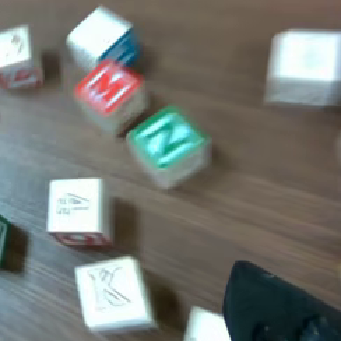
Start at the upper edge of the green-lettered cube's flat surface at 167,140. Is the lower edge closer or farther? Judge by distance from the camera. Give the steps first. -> Normal (right, down, forward): x=-0.07, y=-0.34, z=-0.94
Result: closer
